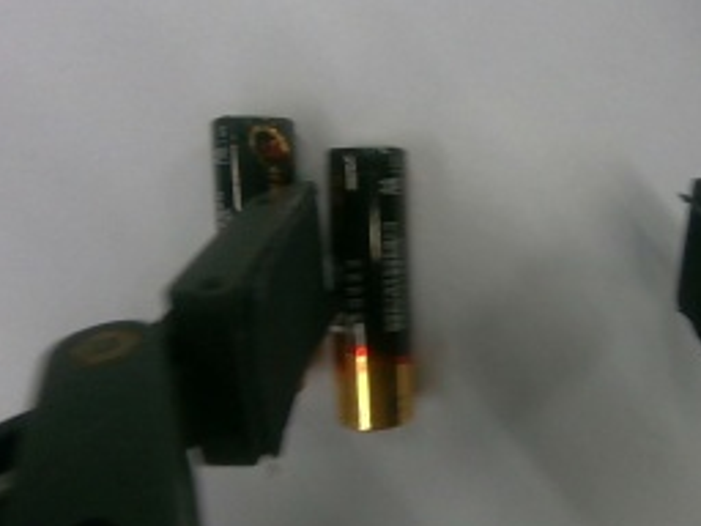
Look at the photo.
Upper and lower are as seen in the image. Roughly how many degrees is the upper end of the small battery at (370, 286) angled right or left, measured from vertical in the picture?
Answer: 3 degrees left
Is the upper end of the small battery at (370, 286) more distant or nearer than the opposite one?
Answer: nearer
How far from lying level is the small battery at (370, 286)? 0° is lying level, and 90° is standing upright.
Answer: 0 degrees
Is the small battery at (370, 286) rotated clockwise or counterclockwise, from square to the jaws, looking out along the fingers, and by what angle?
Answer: 2 degrees counterclockwise
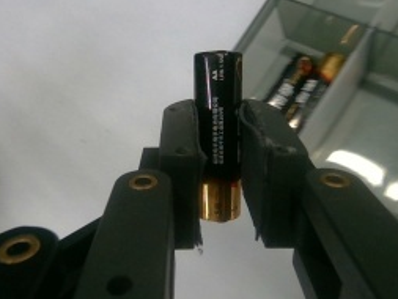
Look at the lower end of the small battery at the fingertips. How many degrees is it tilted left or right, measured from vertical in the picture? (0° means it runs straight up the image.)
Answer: 2 degrees right
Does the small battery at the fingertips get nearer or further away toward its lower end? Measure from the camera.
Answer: further away
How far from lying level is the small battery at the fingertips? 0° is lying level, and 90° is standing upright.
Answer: 32 degrees
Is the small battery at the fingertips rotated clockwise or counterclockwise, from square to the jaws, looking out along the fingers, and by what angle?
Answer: 3 degrees counterclockwise
